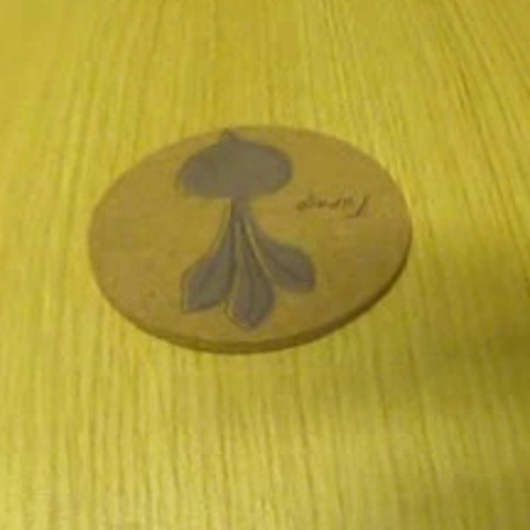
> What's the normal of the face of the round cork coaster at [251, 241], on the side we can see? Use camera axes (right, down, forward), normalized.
[-0.01, -0.64, -0.77]
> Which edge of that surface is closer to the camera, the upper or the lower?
Lower
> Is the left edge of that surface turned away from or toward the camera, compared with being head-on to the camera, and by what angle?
2° away
